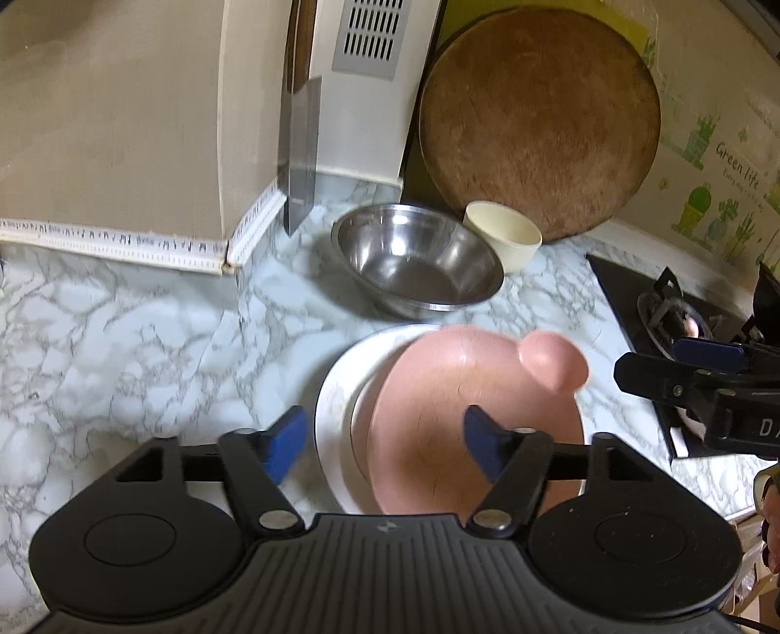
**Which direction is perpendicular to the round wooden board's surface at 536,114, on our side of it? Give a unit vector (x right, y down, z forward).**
[0.03, 0.74, -0.67]

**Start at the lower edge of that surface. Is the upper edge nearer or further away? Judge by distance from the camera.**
Nearer.

